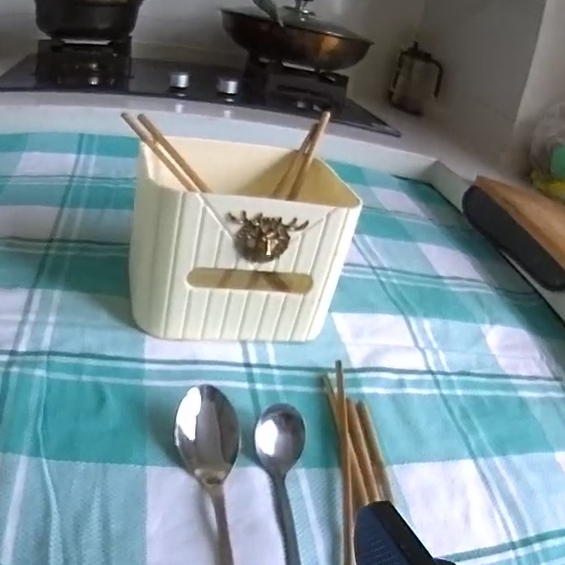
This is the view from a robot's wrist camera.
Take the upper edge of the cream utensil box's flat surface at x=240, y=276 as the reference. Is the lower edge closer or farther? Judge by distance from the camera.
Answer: Farther.
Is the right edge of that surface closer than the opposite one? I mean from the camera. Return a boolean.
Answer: False
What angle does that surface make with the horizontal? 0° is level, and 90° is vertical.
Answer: 89 deg.
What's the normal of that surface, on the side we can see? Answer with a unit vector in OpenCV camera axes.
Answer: (0.27, 0.56, -0.78)
